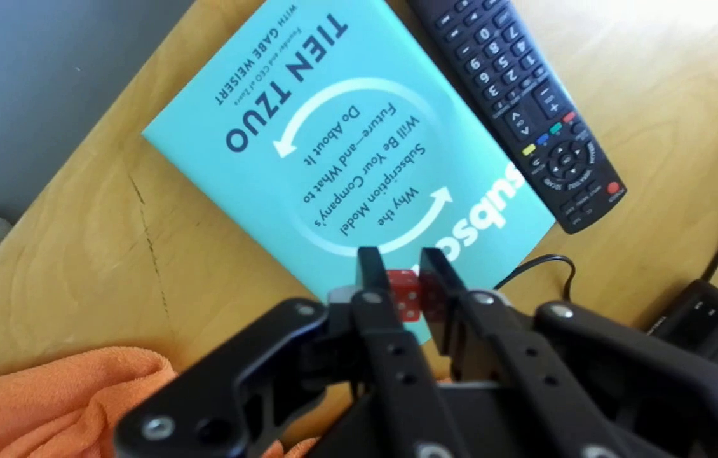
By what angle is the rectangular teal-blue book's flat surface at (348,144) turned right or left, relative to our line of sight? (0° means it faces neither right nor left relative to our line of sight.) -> right by 10°
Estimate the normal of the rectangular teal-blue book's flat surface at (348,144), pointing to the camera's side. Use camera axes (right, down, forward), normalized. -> x=0.19, y=0.26, z=-0.95
